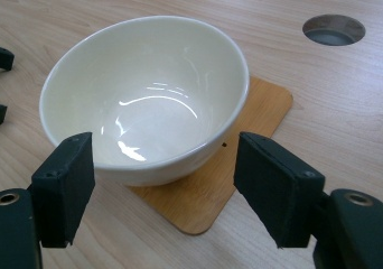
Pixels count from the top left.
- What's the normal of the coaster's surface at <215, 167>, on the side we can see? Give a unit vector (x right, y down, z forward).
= x=-0.02, y=-0.55, z=-0.84
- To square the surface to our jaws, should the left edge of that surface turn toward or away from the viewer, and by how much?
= turn it toward the viewer by 11 deg
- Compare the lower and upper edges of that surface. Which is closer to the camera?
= the lower edge
